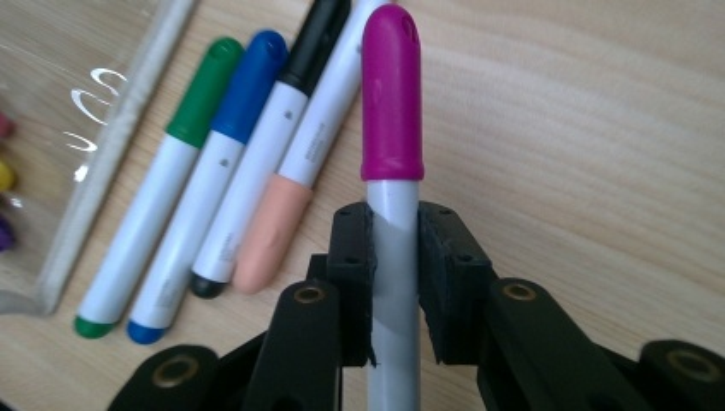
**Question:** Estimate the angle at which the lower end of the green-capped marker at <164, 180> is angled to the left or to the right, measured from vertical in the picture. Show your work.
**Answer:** Ends: lower <90, 338>; upper <231, 38>
Result: Left by 25°.

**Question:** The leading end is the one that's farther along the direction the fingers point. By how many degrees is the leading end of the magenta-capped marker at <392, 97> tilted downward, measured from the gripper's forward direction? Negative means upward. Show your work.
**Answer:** Ends: upper <388, 5>; lower <396, 179>
Axis, lower to upper (right, down, forward): [-0.05, -1.00, -0.03]
Fingers: [-0.01, -0.31, 0.95]
Result: -74

